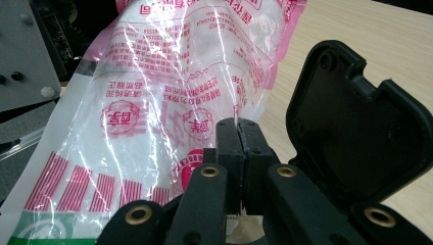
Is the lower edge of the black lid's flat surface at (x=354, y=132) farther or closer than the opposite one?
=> Farther
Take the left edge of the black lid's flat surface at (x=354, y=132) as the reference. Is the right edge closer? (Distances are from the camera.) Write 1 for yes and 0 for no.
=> 1
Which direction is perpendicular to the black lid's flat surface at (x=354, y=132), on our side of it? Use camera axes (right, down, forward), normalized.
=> x=-0.97, y=0.18, z=-0.18
